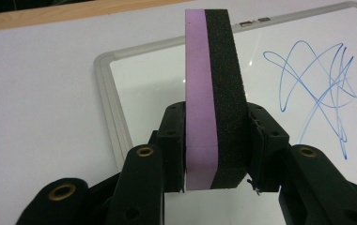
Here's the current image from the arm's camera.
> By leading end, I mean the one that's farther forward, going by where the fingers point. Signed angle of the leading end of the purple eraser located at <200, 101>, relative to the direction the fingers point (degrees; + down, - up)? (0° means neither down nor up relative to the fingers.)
-48
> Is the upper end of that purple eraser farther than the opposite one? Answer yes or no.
Yes
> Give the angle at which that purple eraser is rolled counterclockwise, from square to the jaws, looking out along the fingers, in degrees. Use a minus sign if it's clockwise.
1
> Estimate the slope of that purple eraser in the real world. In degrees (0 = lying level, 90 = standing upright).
11°
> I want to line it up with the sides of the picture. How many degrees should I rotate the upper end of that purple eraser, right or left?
Turn it right by 2°
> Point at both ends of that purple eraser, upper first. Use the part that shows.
<197, 9> and <203, 189>
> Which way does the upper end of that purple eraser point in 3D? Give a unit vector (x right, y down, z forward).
(0.01, -0.91, 0.42)
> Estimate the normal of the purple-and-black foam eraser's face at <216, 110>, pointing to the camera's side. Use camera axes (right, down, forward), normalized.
(-0.03, -0.41, -0.91)
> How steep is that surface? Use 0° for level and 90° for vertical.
12°
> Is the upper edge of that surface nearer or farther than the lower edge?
Farther
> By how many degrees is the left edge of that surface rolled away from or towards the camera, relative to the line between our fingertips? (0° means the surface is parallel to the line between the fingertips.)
Towards the camera by 3°
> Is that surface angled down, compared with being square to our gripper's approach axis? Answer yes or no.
No
